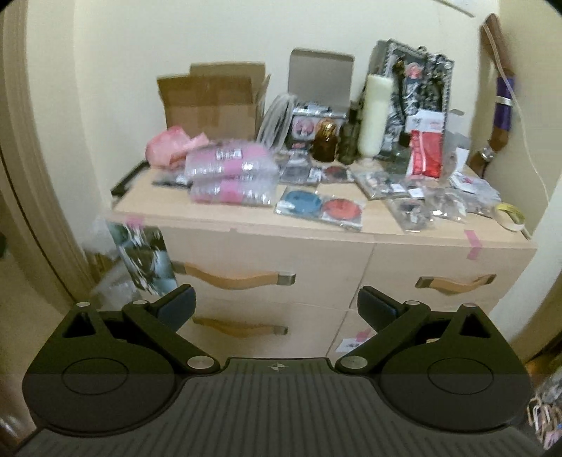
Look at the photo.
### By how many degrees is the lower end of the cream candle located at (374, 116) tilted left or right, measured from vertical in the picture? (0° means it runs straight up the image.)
Left by 10°.

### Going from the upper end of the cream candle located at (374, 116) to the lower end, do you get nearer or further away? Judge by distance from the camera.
Further away.

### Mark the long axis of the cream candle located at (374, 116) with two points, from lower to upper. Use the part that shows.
(366, 158) and (381, 75)

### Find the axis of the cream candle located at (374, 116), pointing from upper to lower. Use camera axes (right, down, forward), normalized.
(-0.05, 0.79, 0.62)

